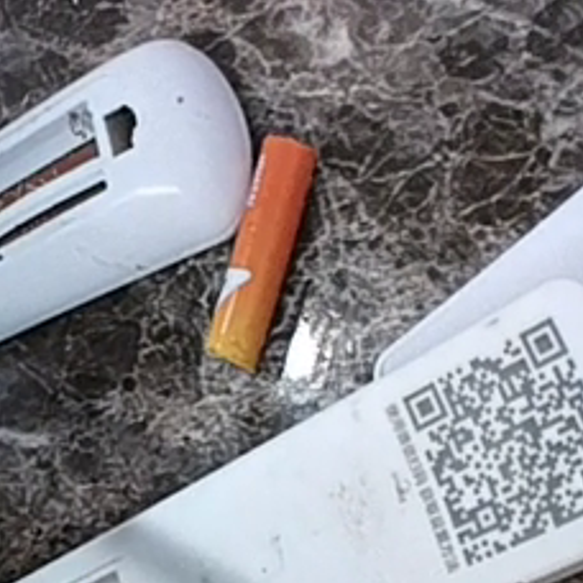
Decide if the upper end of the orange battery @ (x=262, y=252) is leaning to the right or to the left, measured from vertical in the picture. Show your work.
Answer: Ends: upper (x=294, y=139); lower (x=228, y=363)
Result: right
